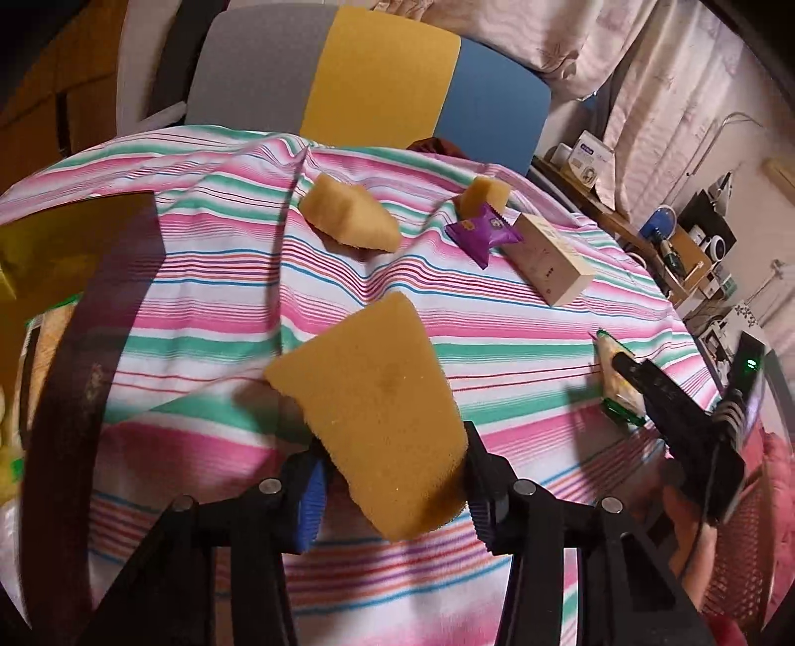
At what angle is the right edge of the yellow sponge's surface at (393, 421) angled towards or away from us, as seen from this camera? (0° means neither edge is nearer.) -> away from us by 6 degrees
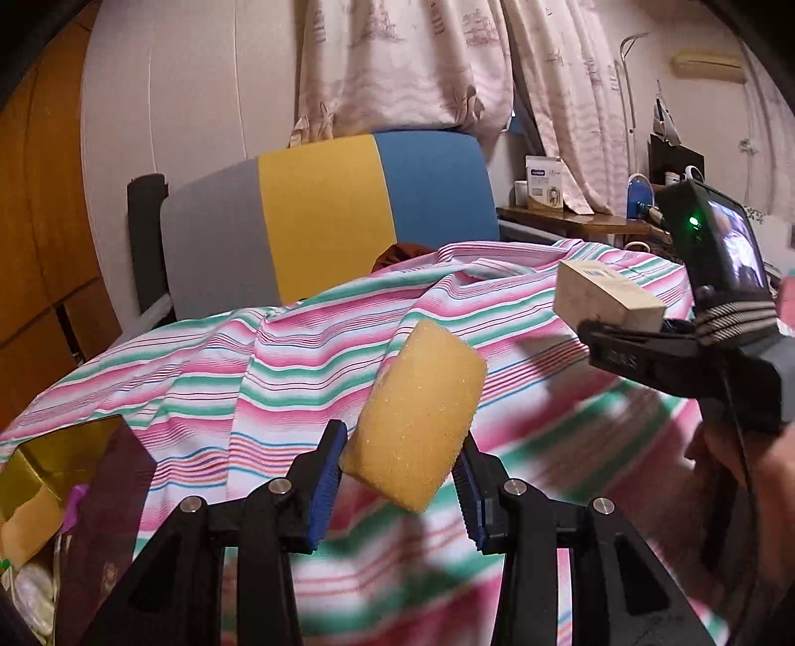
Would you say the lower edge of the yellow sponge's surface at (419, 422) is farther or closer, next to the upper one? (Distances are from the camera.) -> closer
